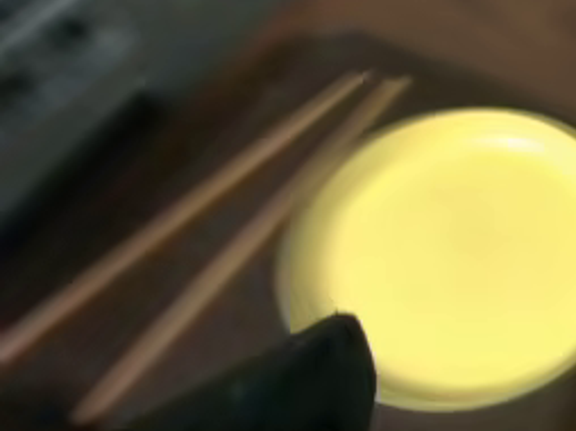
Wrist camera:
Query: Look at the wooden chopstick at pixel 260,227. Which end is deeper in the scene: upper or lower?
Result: Upper
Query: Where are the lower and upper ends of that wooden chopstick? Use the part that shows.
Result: 76,423 and 402,74
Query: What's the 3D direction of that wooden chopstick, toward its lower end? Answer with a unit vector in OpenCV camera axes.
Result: x=-0.60, y=0.75, z=-0.28
